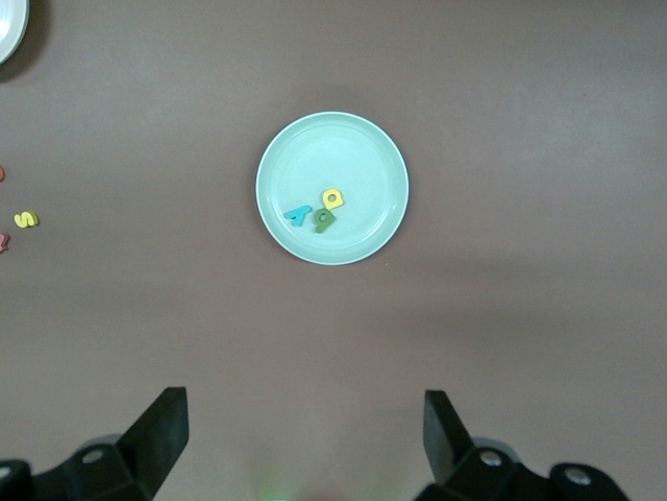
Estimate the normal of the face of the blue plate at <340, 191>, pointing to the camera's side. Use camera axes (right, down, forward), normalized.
[0.03, 0.23, -0.97]
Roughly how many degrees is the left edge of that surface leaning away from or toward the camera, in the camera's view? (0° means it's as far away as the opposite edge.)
3° toward the camera
